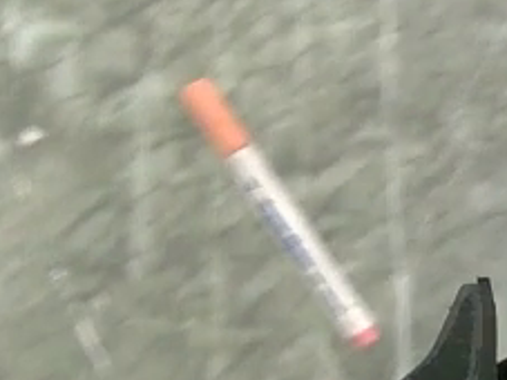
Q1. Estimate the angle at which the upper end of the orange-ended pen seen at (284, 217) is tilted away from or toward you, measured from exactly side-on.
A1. 7 deg toward me

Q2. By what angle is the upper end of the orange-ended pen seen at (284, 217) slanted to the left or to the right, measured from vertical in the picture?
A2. 35 deg to the left

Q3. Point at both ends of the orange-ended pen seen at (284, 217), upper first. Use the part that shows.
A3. (190, 83) and (373, 343)

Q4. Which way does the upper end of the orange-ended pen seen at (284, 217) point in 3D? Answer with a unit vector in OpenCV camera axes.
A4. [-0.55, -0.83, -0.07]

